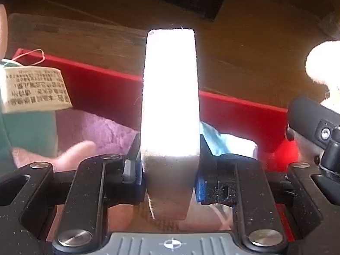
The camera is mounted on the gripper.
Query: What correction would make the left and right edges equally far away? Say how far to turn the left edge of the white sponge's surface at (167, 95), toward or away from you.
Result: turn it 2 degrees toward me
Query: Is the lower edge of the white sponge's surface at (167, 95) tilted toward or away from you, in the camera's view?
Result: toward me
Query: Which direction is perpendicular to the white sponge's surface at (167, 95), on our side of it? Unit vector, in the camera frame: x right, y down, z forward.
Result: [-0.03, -0.44, -0.90]
